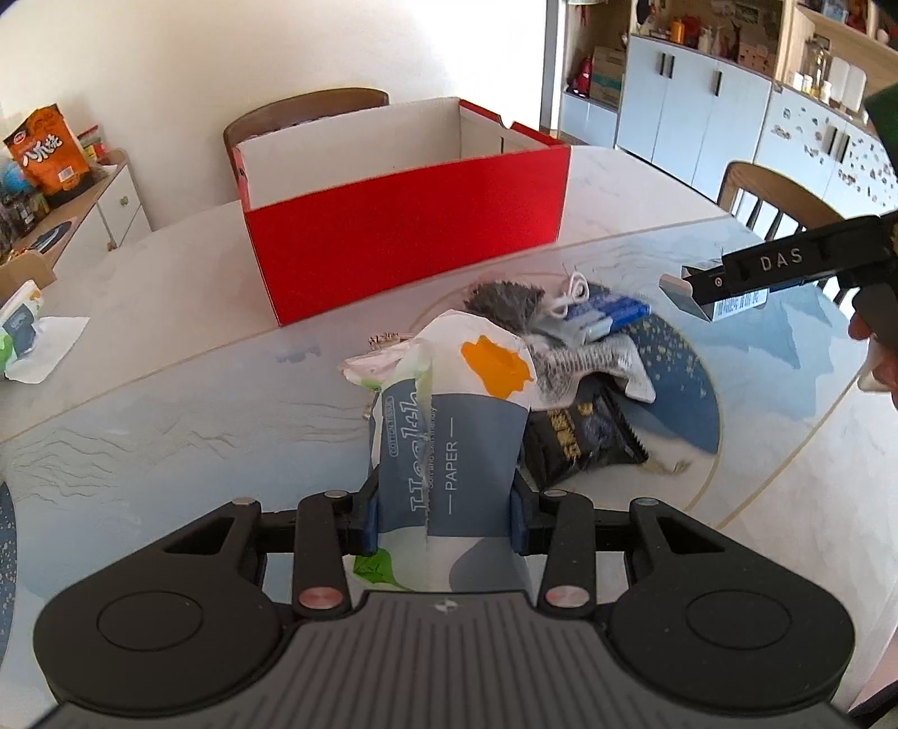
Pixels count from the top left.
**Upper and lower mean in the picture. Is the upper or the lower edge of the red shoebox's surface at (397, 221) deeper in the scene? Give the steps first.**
Normal (right, down, forward): [0.45, 0.69, -0.56]
Result: Lower.

